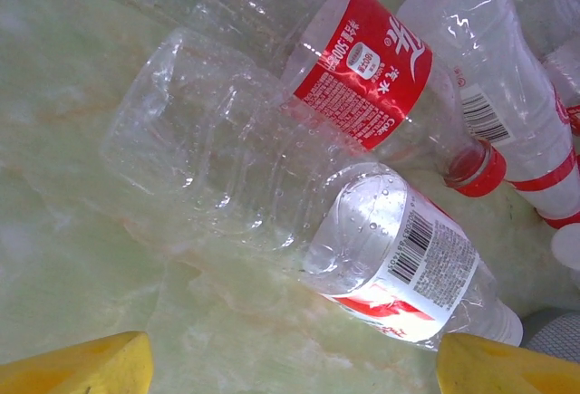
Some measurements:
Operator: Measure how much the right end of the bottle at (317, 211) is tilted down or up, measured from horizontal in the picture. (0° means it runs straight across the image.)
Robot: 34 degrees down
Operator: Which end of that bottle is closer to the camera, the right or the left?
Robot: Left
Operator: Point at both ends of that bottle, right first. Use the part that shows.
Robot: (515, 347) and (132, 84)
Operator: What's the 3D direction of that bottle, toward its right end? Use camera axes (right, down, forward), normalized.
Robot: x=0.79, y=0.54, z=0.29
